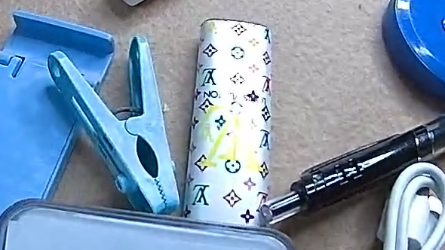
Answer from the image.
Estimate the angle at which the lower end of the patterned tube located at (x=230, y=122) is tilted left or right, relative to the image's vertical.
0 degrees
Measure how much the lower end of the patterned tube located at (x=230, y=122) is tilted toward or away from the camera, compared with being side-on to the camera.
23 degrees toward
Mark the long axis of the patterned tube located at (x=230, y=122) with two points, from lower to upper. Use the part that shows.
(x=229, y=225) and (x=228, y=19)
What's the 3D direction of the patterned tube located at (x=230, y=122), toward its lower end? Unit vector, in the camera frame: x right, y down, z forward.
[-0.01, 0.93, -0.37]
